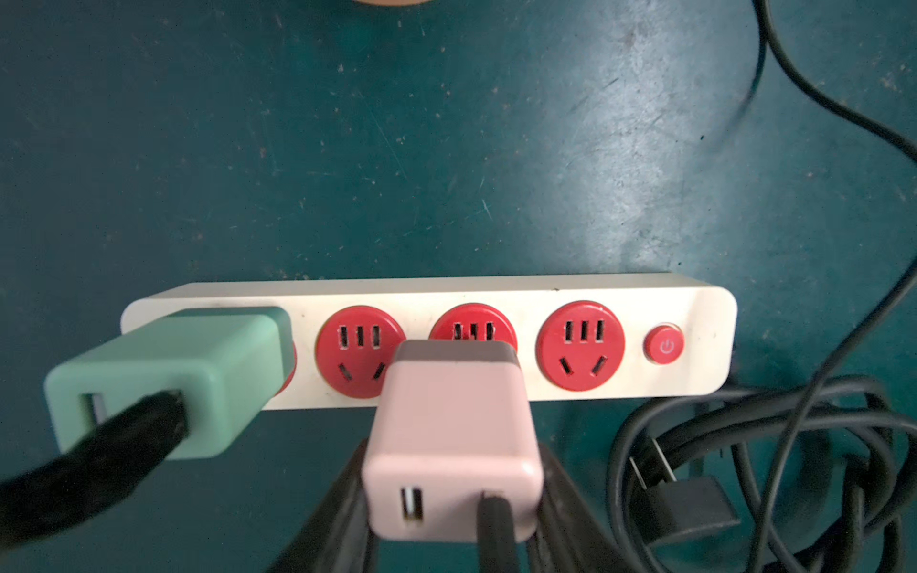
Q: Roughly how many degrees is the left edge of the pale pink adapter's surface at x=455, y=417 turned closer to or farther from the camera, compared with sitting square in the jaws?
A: Closer by 1°.
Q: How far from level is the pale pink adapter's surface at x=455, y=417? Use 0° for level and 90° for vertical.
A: 73°.
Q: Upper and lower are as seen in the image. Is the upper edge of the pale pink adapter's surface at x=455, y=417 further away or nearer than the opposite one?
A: Further away.
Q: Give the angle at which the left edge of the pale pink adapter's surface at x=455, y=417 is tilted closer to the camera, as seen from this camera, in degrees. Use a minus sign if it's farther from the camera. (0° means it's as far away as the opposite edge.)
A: 1
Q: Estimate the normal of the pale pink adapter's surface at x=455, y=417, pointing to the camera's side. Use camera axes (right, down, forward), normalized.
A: (0.02, -0.88, -0.48)
